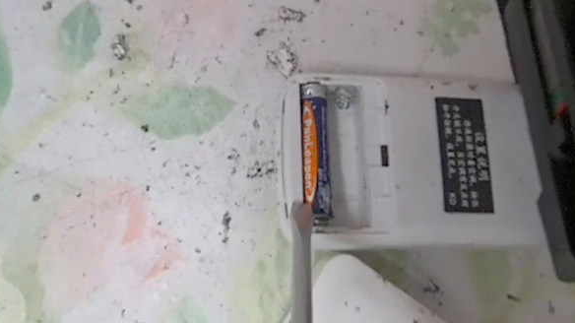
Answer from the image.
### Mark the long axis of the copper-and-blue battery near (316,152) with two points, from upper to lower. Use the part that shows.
(312,81) and (321,224)

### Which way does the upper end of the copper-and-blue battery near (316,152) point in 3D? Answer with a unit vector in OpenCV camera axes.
[-0.05, -0.95, 0.31]

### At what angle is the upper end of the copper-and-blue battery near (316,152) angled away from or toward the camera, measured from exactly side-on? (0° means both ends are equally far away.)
Away by 19 degrees

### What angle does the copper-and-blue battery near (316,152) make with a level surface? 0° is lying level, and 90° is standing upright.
12 degrees

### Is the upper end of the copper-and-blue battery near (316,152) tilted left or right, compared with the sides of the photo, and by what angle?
Left by 4 degrees

